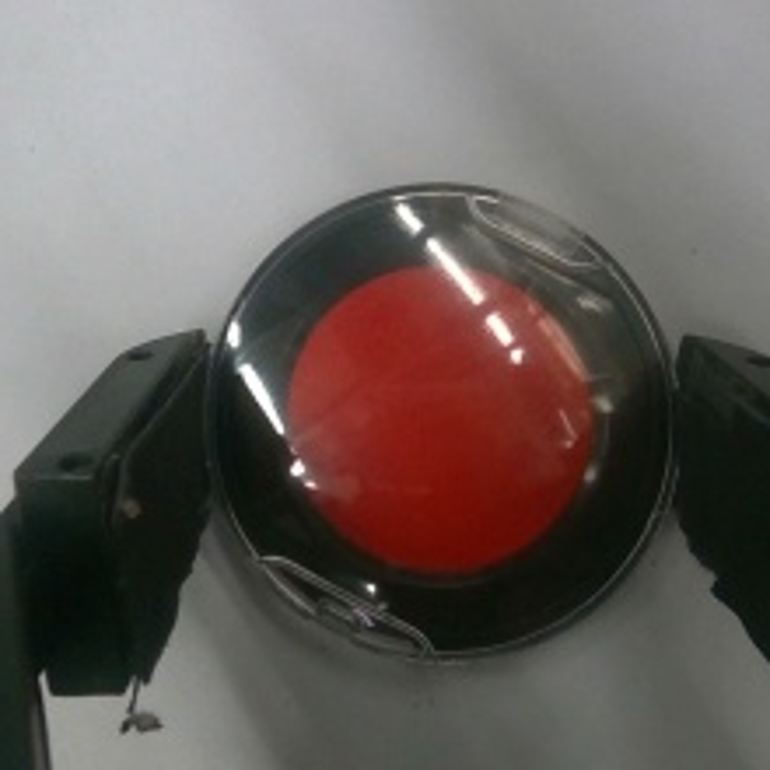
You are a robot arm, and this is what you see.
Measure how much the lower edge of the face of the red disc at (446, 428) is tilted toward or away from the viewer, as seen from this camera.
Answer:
1° toward the viewer.
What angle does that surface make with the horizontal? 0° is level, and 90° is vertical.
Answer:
2°.
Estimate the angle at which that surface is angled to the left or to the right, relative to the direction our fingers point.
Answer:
0°.
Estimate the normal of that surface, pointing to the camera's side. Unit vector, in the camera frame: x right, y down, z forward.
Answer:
x=0.04, y=-0.08, z=-1.00
